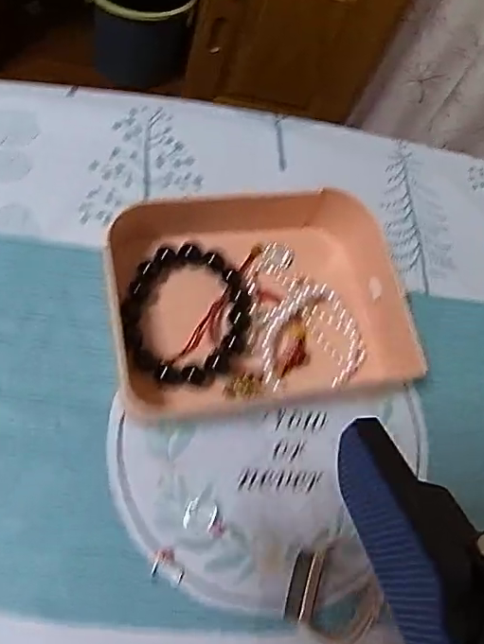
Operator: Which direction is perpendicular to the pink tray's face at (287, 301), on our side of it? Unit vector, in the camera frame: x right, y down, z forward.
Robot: [0.26, -0.38, -0.89]
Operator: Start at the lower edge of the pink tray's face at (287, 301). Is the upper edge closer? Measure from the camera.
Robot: No
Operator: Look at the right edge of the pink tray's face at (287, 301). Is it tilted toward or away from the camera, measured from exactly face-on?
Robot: Away
